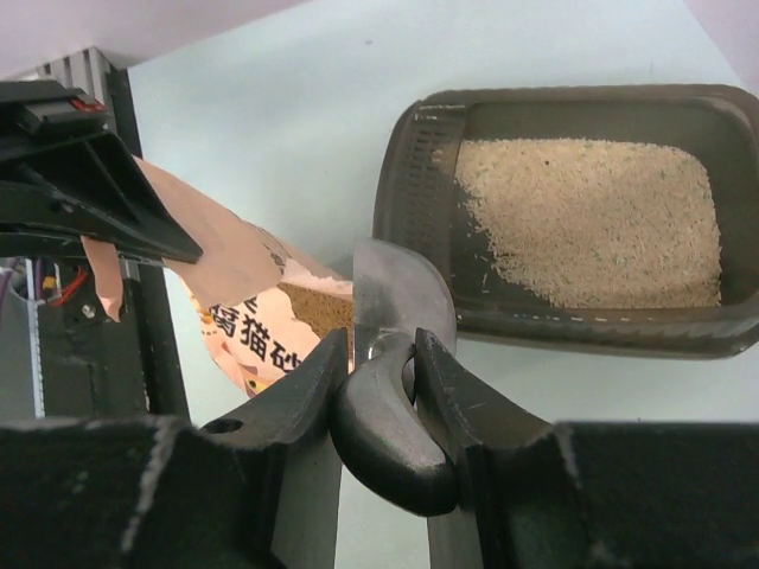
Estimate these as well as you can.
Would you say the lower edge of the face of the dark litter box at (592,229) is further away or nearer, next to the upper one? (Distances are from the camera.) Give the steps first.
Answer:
Normal (right, down, forward): (-0.15, -0.28, -0.95)
Result: Nearer
